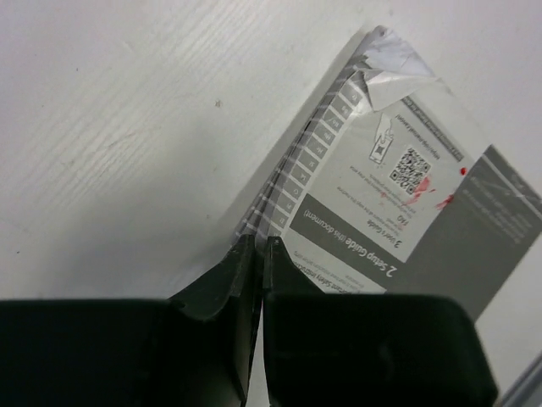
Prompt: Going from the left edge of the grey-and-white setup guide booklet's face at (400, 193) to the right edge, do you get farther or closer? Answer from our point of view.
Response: Farther

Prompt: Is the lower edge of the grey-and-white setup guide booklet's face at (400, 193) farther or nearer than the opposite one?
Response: Farther

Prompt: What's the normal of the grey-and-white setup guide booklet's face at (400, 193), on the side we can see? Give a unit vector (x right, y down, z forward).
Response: [0.28, 0.26, -0.92]

